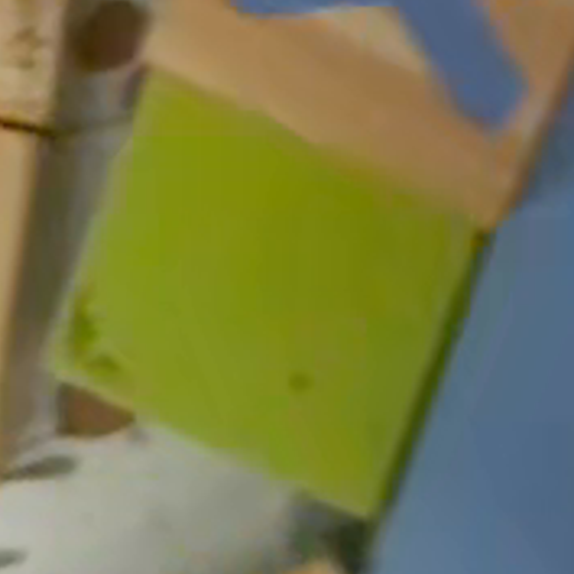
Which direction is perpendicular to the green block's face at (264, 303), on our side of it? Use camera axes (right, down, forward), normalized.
x=-0.01, y=0.03, z=-1.00
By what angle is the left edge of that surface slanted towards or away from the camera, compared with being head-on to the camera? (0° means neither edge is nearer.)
away by 1 deg
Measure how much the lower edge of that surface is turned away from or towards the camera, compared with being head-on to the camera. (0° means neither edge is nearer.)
away by 2 deg
